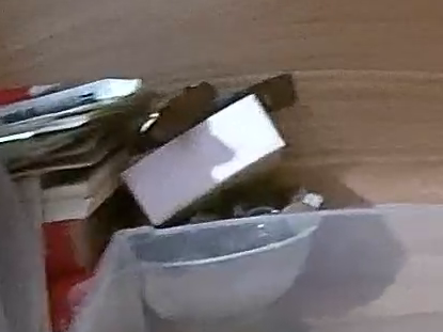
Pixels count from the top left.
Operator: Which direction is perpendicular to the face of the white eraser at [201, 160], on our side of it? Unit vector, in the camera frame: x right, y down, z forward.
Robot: [-0.04, -0.10, -0.99]
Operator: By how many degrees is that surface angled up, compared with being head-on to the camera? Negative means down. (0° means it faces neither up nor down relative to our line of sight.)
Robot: 6
